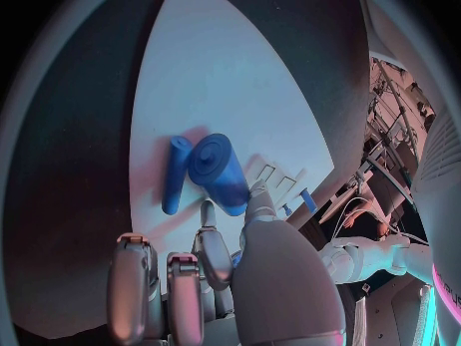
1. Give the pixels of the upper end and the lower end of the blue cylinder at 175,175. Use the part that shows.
184,137 and 168,214
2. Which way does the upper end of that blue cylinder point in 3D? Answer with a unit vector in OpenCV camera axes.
[0.47, -0.77, -0.43]
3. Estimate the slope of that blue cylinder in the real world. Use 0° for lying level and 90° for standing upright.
0 deg.
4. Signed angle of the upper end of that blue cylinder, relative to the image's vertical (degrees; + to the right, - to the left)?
12
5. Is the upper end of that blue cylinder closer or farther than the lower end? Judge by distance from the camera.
Closer.
